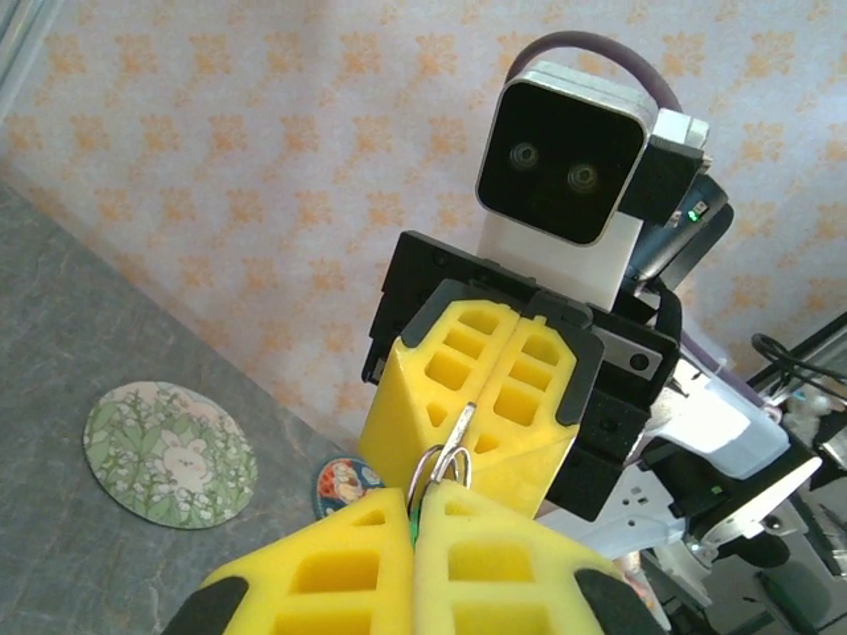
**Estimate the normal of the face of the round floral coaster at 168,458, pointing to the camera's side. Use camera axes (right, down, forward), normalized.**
x=0.67, y=-0.68, z=-0.30

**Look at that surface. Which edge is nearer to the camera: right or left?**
The left edge.

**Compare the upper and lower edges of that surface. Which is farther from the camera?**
The upper edge.

